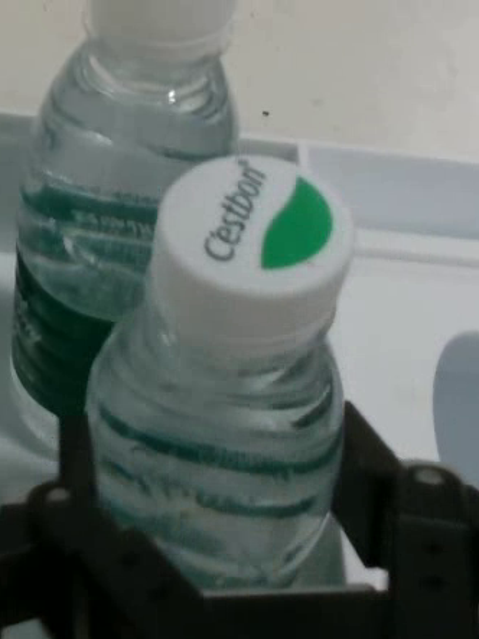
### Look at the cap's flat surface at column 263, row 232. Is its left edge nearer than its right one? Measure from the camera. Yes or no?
yes

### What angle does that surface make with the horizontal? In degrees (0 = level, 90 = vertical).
7 degrees

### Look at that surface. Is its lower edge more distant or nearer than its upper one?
nearer

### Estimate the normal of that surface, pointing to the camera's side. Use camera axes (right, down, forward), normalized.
[0.13, -0.59, -0.80]

